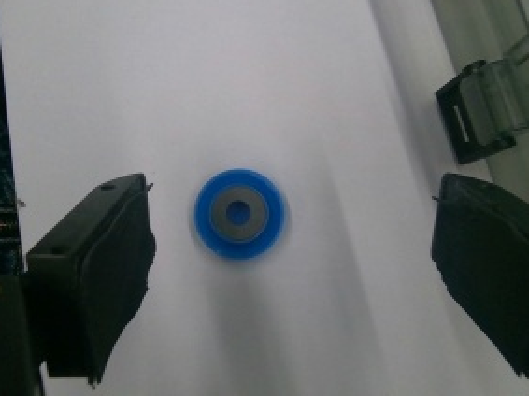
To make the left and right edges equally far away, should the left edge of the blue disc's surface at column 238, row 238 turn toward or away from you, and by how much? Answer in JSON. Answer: {"turn": "toward", "degrees": 6}
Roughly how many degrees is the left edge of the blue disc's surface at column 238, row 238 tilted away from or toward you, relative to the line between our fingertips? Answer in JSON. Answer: {"direction": "away", "degrees": 4}
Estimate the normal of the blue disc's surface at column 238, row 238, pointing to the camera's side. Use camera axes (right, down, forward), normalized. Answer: [-0.05, -0.09, -0.99]
